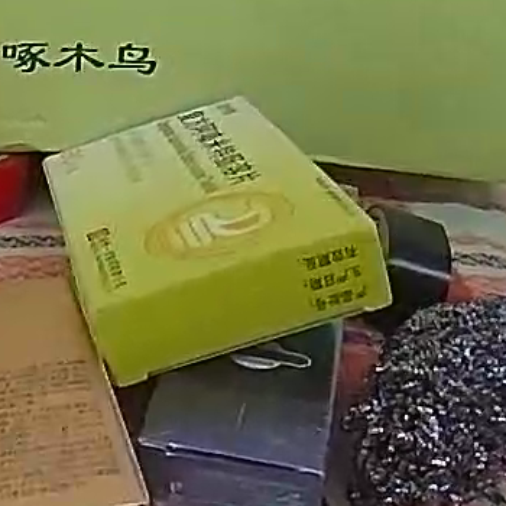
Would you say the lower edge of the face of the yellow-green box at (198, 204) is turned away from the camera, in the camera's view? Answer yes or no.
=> No
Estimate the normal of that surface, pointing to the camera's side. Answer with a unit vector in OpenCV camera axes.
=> (-0.23, -0.88, -0.41)
